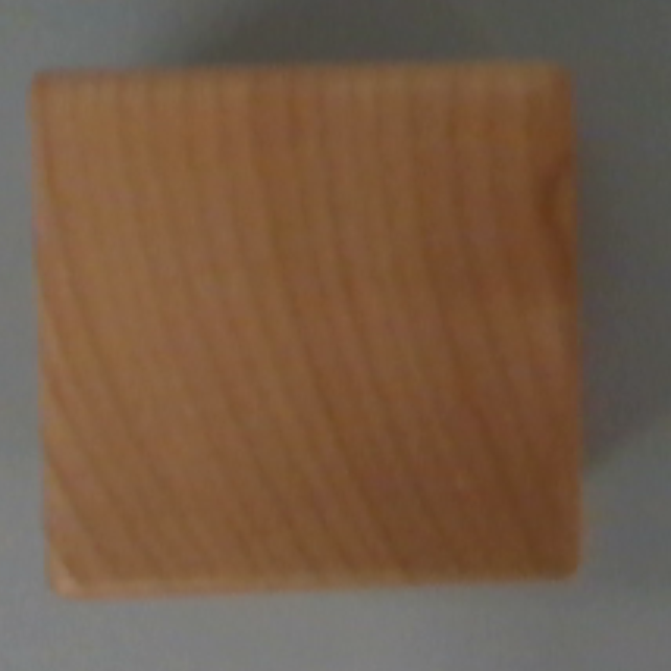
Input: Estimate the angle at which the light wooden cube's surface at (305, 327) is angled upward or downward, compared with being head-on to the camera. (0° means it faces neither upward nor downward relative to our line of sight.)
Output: Down by 2°.
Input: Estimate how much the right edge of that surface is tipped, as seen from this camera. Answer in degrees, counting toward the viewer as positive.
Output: 3
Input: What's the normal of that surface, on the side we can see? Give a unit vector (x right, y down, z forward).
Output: (-0.03, 0.04, -1.00)
